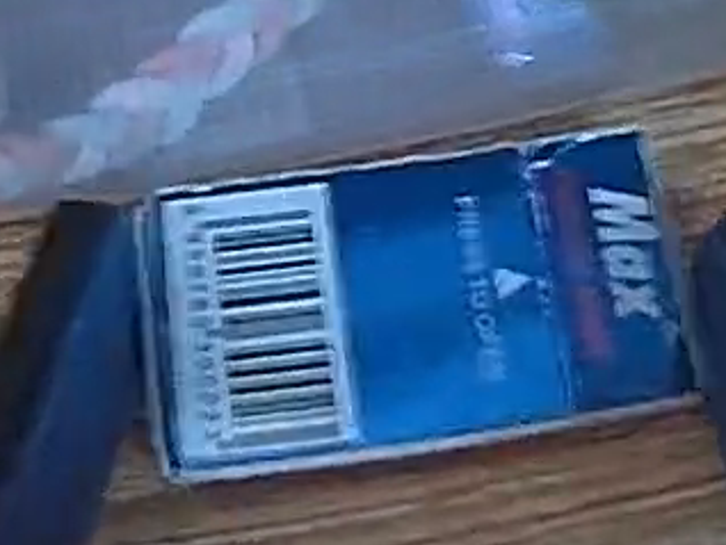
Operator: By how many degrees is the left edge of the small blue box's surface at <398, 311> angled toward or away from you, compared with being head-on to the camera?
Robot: Toward by 2 degrees
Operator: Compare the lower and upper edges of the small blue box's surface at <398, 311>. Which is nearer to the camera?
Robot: Lower
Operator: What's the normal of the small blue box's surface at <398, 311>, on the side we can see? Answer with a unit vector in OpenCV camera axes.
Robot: [0.01, -0.24, -0.97]
